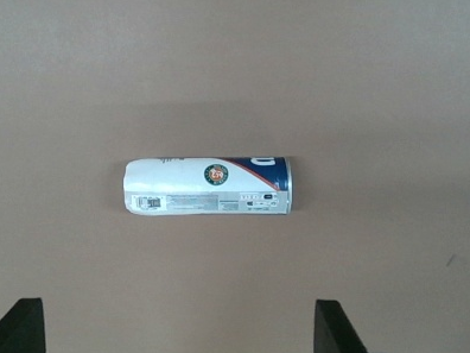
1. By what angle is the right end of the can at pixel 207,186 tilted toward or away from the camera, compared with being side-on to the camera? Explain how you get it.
Ends: right 291,184; left 124,189
Axis, left to right (right, down, forward): [0.99, -0.03, 0.14]
Result: Away from the camera by 5 deg.
